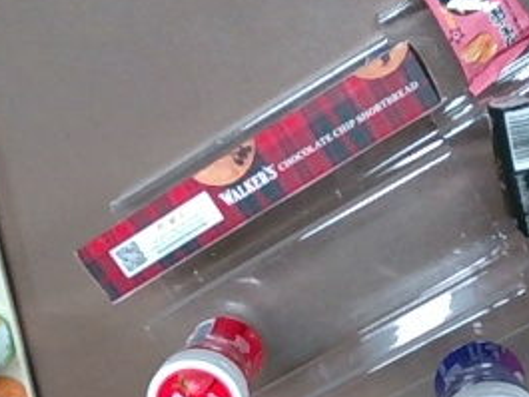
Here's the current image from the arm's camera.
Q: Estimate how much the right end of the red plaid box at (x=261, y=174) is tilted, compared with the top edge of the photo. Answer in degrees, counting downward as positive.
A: -32
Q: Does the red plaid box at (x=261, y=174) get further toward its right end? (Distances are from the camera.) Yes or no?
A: no
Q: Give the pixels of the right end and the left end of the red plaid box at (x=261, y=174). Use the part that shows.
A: (x=428, y=72) and (x=93, y=278)
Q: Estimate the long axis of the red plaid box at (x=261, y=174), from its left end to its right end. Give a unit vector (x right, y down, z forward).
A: [0.83, -0.51, -0.21]
